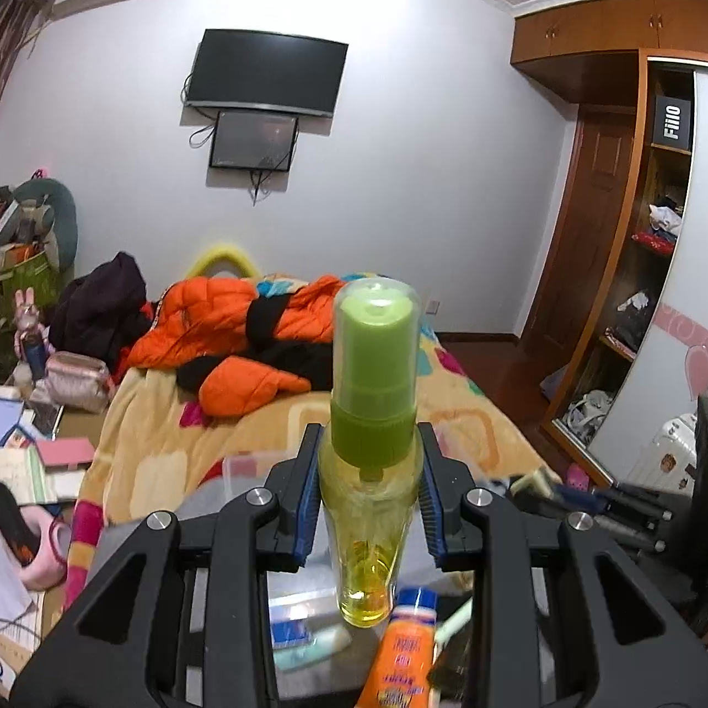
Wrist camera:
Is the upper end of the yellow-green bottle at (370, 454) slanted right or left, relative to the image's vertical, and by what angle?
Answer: 3 deg right
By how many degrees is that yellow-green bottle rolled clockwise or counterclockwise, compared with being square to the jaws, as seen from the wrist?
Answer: 2 deg clockwise
